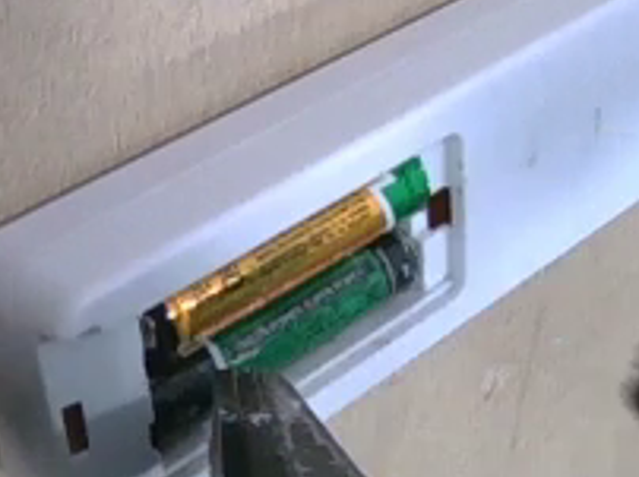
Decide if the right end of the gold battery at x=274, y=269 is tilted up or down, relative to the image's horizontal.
Up.
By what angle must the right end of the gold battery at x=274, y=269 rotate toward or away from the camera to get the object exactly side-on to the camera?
Turn it 34° toward the camera.
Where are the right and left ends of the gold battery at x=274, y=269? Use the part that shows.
x=389, y=203 and x=159, y=334
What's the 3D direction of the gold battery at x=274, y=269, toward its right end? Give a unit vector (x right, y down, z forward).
[0.70, -0.40, 0.58]
